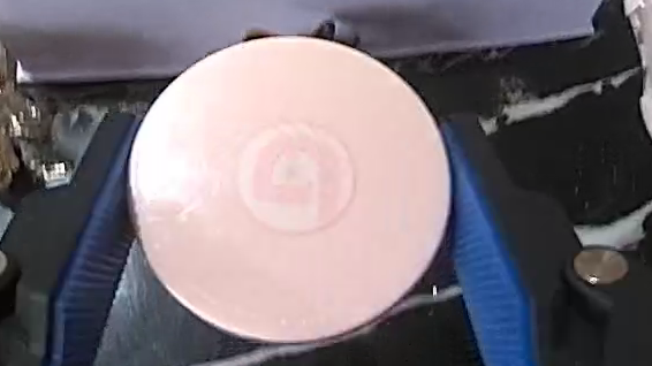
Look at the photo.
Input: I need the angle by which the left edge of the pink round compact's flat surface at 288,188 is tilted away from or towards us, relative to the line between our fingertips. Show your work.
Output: Normal (right, down, forward): x=0.04, y=-0.26, z=-0.96
Line between the fingertips: x=1.00, y=-0.01, z=0.06
Result: away by 1°
